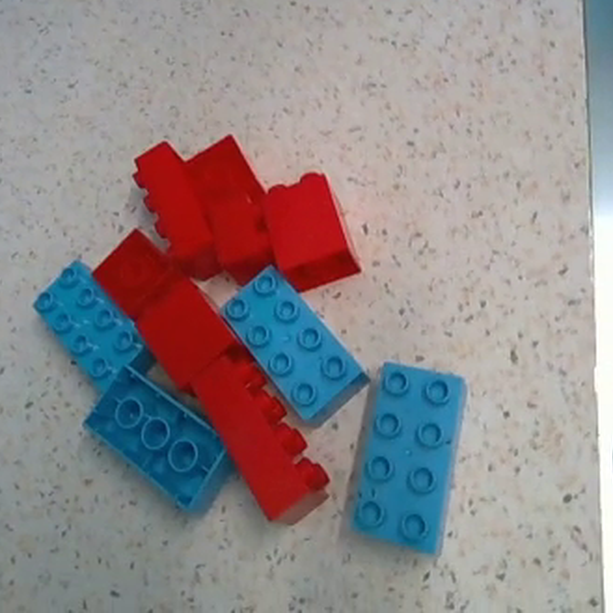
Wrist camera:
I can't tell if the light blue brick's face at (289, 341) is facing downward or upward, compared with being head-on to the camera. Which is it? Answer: Up
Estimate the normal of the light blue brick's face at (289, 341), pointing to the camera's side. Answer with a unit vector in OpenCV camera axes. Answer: (-0.25, -0.28, -0.93)
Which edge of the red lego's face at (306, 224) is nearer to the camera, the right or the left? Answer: Right
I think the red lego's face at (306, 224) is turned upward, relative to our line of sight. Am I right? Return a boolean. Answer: True
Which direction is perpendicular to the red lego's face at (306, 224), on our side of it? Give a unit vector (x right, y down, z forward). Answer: (-0.26, -0.27, -0.93)
